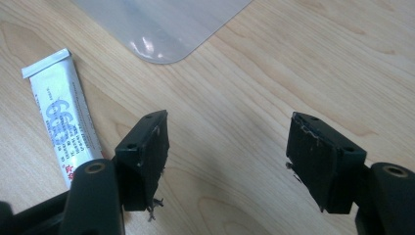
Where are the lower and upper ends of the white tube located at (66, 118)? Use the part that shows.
(87, 181) and (45, 50)
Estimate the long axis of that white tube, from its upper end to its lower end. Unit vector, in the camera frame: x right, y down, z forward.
(0.50, 0.79, -0.37)
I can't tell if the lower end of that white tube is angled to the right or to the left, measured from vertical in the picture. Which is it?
Right
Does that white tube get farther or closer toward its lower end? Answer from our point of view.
Closer
